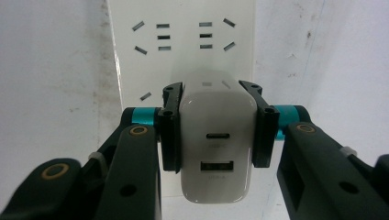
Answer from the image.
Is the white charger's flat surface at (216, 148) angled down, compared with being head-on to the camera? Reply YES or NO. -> YES
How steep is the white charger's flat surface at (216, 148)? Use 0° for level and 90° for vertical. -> 4°
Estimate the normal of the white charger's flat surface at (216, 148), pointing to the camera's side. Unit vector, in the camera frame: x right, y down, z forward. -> [0.01, 0.31, -0.95]
